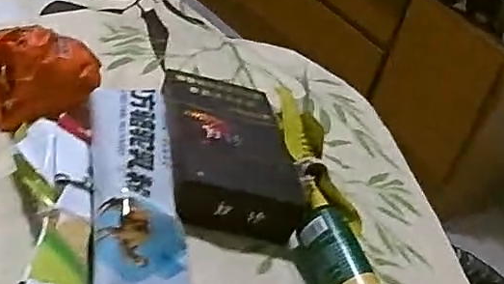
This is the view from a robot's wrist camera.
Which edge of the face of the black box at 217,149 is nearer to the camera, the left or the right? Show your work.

Normal (right, down, forward): [0.37, -0.80, -0.48]
Result: The left edge

